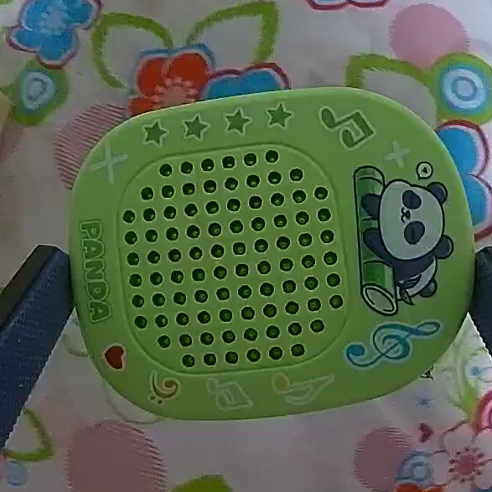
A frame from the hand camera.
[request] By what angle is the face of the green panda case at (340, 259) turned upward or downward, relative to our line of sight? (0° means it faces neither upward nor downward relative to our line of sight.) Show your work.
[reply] Normal (right, down, forward): (-0.09, 0.00, -1.00)
Result: Down by 2°
